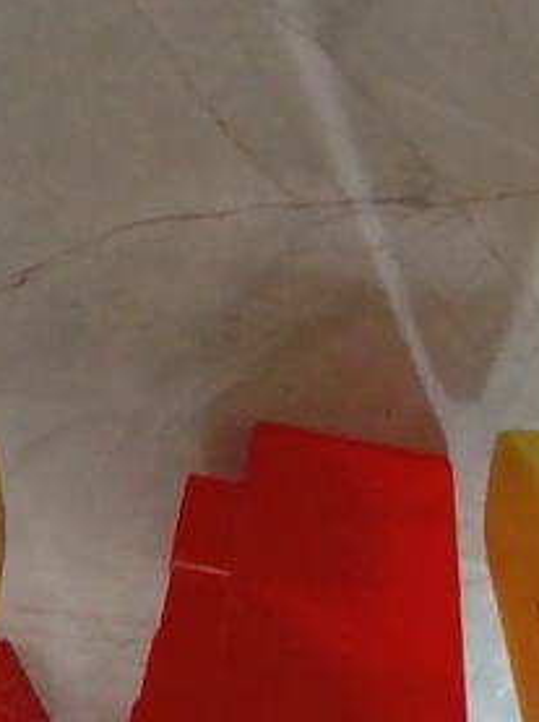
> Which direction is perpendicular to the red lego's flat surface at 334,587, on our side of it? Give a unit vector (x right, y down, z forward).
x=0.14, y=-0.72, z=-0.68
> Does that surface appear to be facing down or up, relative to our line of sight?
Up
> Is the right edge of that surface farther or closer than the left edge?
Farther
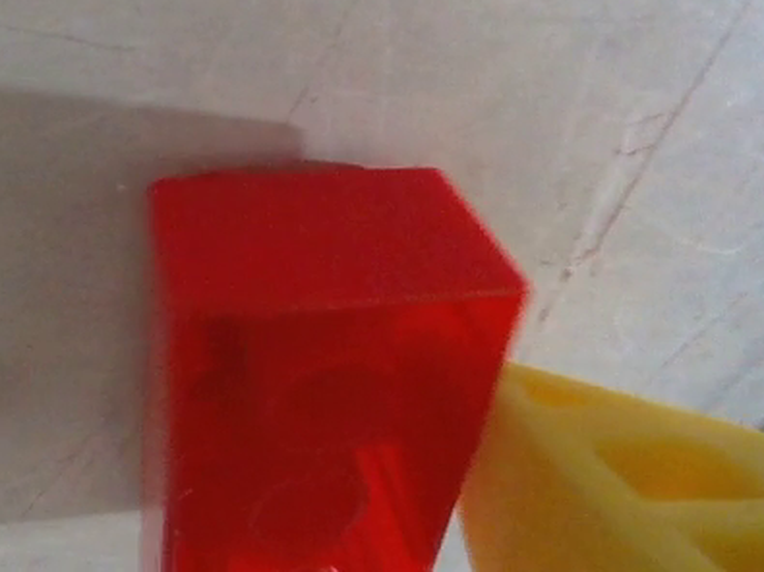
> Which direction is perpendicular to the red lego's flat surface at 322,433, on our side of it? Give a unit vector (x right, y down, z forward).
x=0.29, y=0.67, z=-0.69
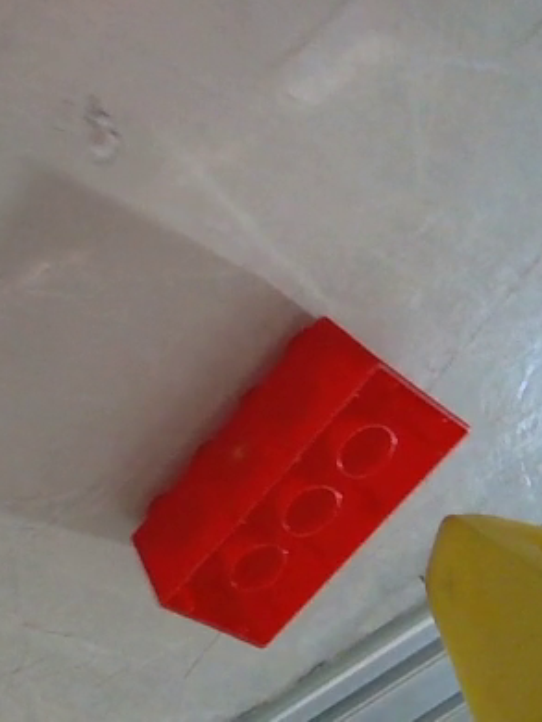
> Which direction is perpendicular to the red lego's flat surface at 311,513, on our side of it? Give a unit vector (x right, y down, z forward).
x=0.42, y=0.44, z=-0.79
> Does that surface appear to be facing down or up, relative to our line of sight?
Down
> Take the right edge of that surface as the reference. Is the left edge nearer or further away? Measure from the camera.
Nearer
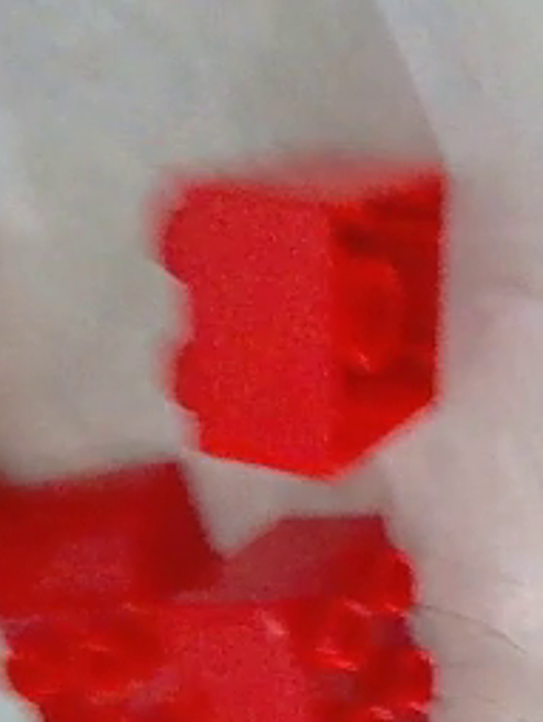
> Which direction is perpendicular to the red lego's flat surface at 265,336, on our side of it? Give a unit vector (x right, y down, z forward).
x=-0.50, y=0.27, z=-0.82
